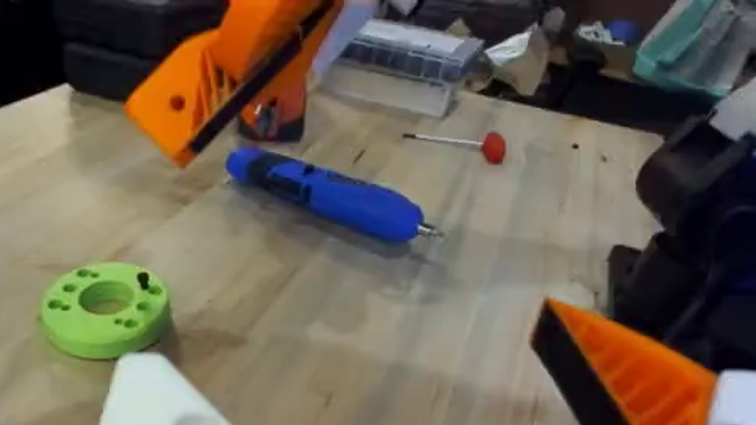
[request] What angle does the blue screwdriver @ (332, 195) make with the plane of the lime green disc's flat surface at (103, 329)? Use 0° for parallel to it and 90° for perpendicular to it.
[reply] 1 degree
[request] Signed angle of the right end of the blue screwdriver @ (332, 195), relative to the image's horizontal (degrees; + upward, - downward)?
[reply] -21
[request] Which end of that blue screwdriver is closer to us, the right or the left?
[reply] right
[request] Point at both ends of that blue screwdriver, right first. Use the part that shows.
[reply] (438, 236) and (228, 155)
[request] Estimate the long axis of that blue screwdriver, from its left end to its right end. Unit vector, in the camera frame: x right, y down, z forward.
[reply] [0.88, 0.35, -0.32]
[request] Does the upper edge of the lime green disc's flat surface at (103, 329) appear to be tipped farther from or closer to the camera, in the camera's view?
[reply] farther
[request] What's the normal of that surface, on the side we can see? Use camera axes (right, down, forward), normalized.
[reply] [0.18, -0.85, -0.50]
